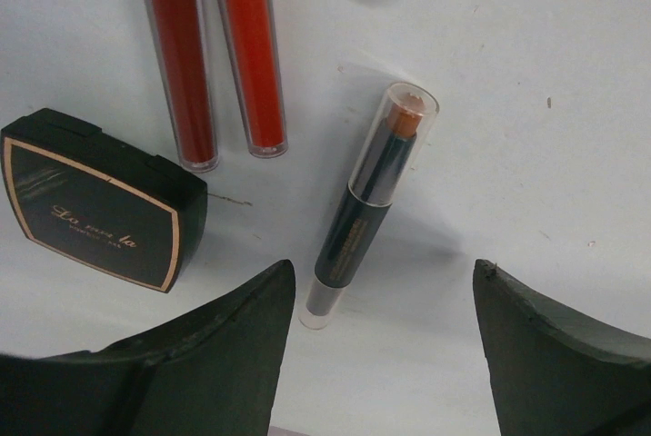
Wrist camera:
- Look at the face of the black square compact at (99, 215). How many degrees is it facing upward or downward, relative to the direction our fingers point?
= Upward by 10°
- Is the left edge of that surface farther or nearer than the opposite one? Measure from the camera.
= Farther
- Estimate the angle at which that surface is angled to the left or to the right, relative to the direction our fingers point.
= To the left by 8°
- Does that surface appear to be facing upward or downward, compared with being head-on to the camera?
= Downward
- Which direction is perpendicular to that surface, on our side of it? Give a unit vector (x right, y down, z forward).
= [-0.25, 0.64, -0.73]
